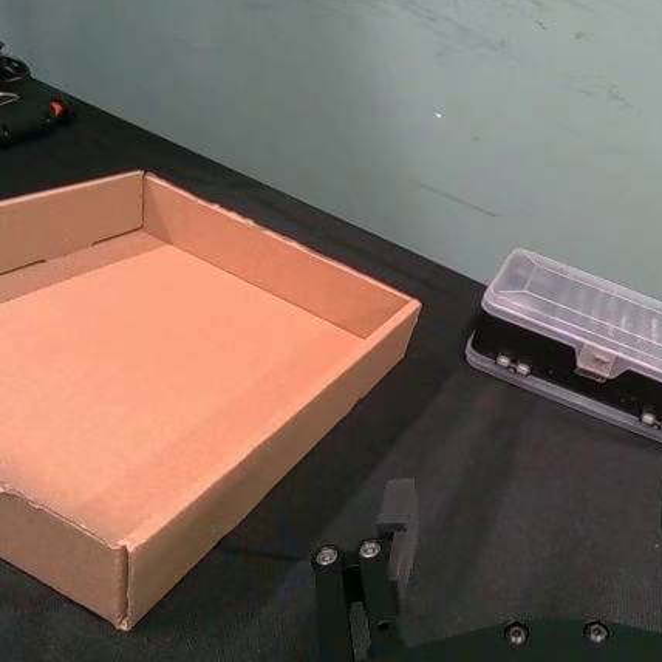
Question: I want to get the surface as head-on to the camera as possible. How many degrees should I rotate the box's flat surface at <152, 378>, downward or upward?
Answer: turn it 50° down

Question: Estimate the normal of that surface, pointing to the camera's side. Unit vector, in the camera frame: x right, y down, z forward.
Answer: (0.18, -0.80, -0.56)

